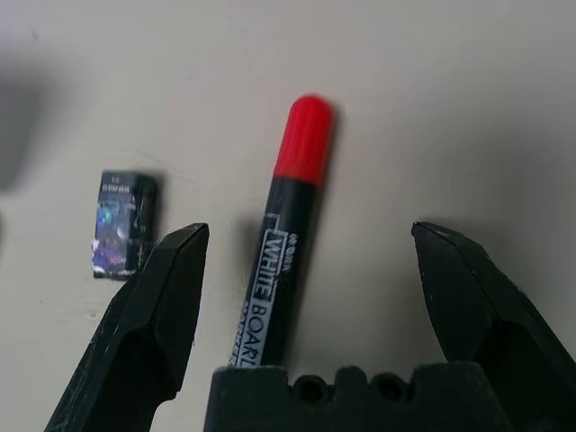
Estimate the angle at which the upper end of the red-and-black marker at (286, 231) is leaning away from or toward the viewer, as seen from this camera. away by 3°
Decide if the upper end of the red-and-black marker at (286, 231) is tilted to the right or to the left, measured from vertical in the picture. right
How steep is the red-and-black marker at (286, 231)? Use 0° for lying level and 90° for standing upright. 0°
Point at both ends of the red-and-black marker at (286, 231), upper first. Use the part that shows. (315, 95) and (255, 370)
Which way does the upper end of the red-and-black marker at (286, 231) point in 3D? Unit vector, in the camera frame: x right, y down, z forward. x=0.21, y=-0.97, z=0.09
